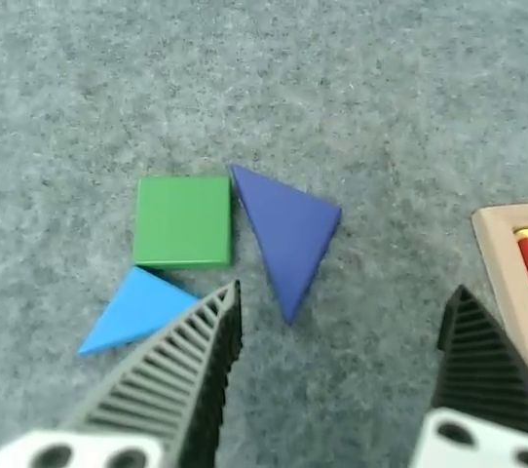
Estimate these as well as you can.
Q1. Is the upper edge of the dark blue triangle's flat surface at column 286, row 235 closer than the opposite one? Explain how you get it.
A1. Normal (right, down, forward): [-0.05, -0.35, -0.93]
Result: no

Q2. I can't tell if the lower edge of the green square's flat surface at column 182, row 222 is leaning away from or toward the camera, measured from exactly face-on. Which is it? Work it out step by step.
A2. Normal (right, down, forward): [-0.01, -0.37, -0.93]
Result: toward

